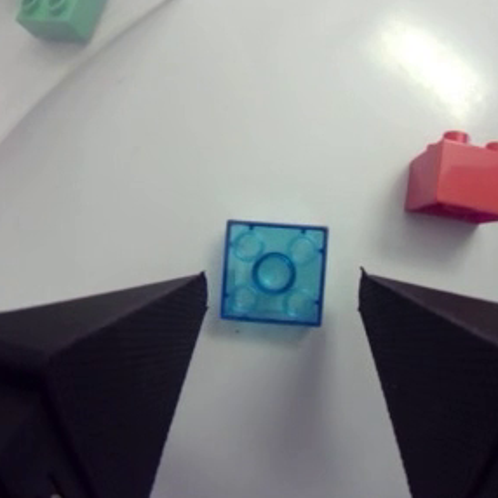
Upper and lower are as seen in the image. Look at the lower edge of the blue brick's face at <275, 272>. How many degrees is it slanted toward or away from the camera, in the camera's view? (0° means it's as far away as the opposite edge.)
away from the camera by 5 degrees
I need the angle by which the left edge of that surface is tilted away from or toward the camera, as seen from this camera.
away from the camera by 1 degree
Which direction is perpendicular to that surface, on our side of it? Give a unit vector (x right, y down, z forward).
[-0.09, 0.03, -1.00]
